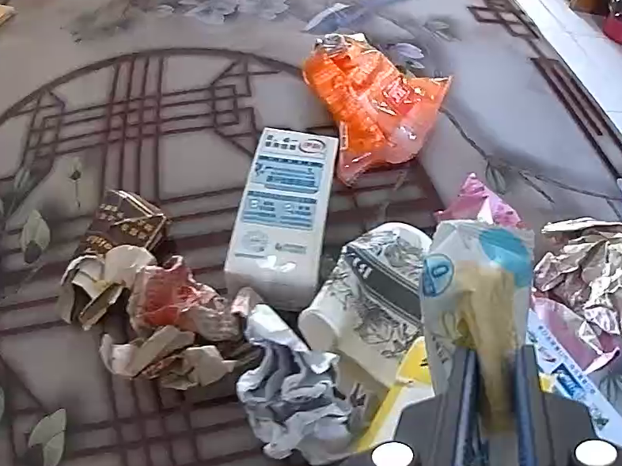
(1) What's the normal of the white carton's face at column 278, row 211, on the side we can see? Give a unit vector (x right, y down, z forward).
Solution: [0.04, -0.58, -0.82]
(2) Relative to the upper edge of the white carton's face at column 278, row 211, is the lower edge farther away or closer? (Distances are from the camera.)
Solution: Closer.
